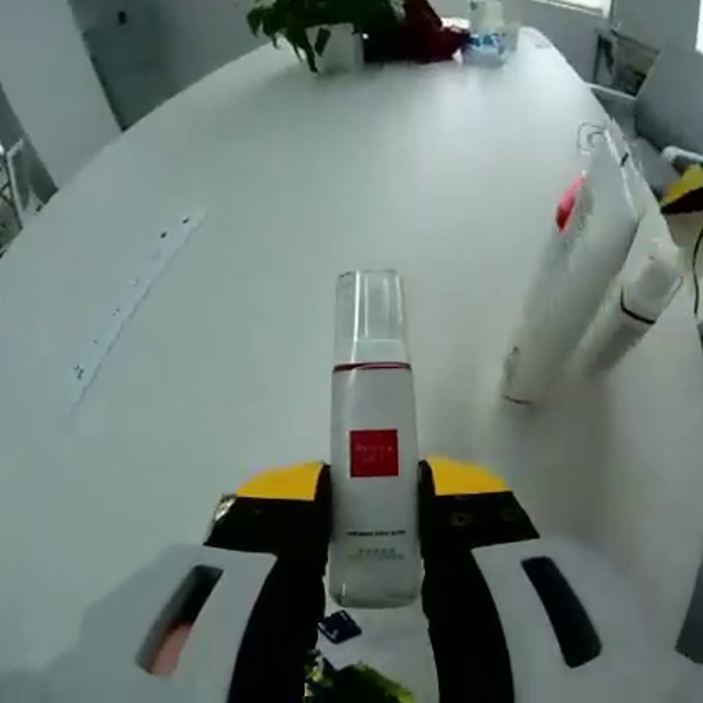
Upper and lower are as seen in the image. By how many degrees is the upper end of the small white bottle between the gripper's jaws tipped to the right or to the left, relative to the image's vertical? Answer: Left by 2°
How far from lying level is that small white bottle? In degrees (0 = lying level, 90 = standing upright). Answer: 4°
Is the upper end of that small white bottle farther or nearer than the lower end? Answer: Farther
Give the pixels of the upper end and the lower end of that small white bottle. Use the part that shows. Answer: (x=365, y=271) and (x=377, y=607)
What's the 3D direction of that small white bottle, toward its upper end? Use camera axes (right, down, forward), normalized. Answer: [-0.02, -0.91, 0.42]
